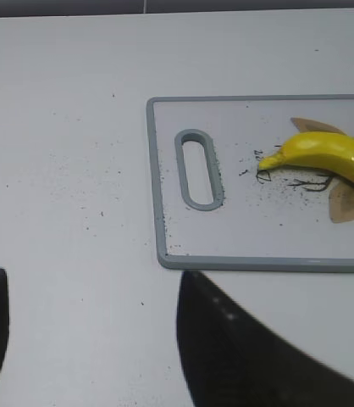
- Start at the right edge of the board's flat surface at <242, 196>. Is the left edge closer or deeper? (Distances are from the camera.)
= Closer.
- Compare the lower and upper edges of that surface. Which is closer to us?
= Lower.
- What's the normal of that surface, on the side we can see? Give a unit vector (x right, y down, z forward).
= (0.12, -0.60, -0.79)
